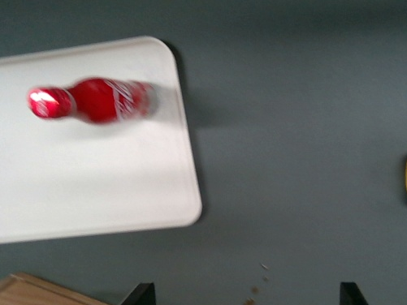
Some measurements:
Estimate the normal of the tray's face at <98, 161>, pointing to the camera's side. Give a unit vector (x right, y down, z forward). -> (-0.24, 0.16, -0.96)
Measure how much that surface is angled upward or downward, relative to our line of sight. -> down by 13°
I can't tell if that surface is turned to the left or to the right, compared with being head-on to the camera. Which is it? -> left
